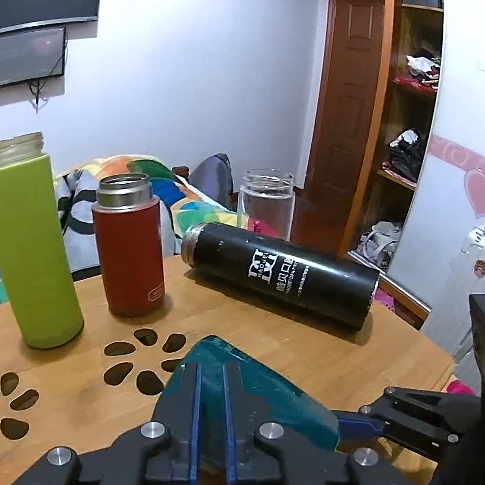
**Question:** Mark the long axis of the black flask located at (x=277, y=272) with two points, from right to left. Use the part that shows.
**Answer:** (x=371, y=303) and (x=182, y=243)

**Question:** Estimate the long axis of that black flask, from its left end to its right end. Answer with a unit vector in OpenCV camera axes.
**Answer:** x=0.89, y=0.25, z=-0.37

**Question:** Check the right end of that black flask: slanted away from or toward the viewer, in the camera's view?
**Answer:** Toward the viewer.

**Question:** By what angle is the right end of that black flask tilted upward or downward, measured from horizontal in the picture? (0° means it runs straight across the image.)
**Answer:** 18 deg downward.

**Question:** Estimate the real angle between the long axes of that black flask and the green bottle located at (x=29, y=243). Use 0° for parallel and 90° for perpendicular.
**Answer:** 89 deg.

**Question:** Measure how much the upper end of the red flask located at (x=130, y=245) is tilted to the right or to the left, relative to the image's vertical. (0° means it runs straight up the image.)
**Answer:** 4 deg to the left.

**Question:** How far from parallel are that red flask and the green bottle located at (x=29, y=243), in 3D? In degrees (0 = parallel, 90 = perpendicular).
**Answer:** 2 deg.

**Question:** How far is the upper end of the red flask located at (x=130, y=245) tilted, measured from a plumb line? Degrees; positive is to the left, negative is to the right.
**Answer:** -2

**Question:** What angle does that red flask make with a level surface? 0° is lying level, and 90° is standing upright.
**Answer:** 87 deg.

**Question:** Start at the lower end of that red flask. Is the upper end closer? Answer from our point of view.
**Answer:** Yes.

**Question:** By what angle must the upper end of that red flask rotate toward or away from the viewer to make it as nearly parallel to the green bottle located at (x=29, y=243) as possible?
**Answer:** Turn it 2 deg toward the viewer.

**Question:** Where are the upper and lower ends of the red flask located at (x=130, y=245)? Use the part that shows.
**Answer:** (x=126, y=173) and (x=137, y=317)

